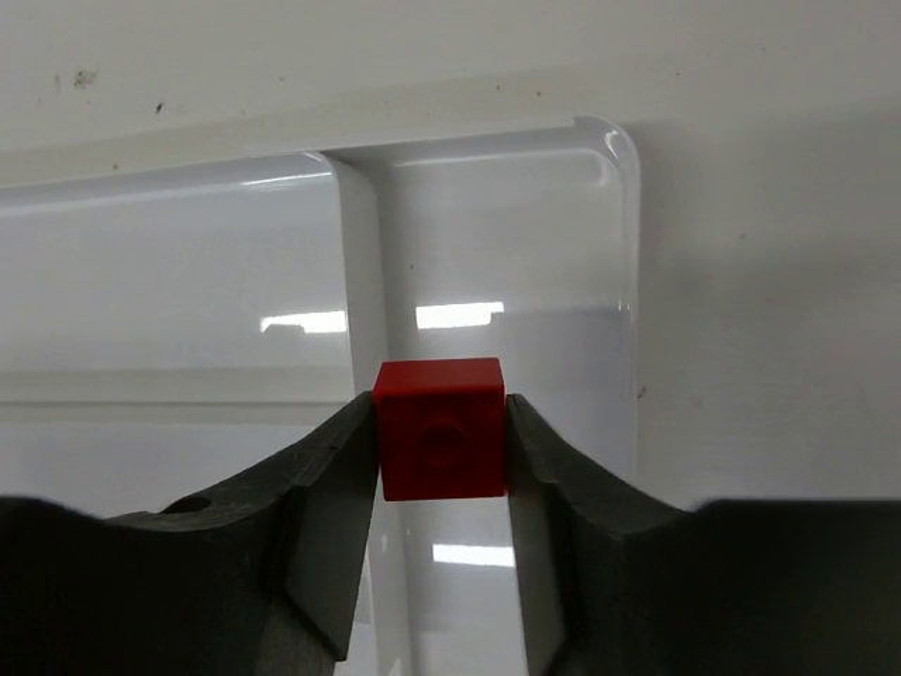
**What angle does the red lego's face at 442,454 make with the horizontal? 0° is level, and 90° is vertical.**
19 degrees

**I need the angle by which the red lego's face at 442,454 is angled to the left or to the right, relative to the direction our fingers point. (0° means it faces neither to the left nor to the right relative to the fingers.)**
2 degrees right

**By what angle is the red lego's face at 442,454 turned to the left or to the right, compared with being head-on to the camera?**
1 degree left

